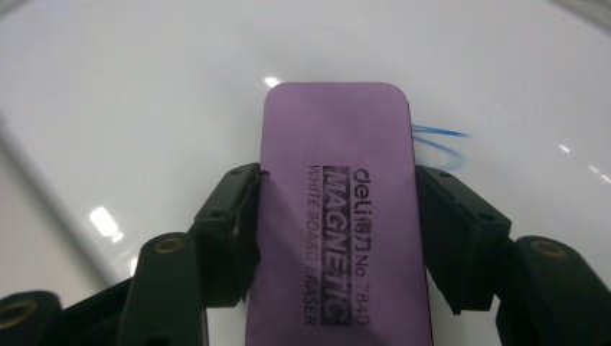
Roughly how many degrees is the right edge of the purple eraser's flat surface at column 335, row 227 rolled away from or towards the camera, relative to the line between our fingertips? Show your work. Normal (right, down, forward): (-0.06, -0.29, -0.96)
Line between the fingertips: (1.00, 0.01, 0.01)
Result: 4 deg towards the camera.
